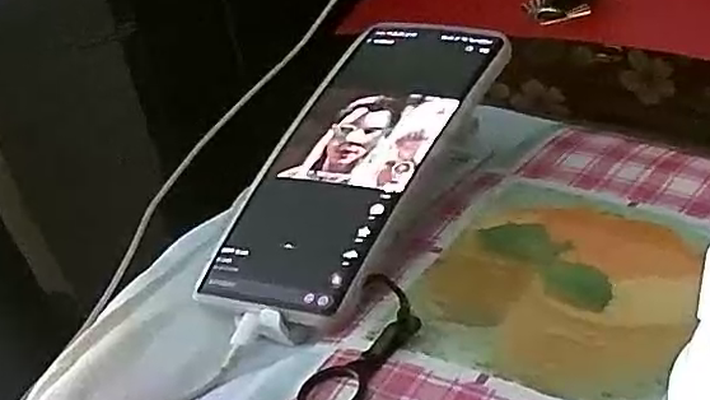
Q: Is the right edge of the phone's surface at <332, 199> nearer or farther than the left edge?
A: Nearer.
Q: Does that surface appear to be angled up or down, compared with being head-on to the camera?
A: Up.
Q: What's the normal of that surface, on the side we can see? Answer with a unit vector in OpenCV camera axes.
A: x=-0.33, y=-0.58, z=-0.74
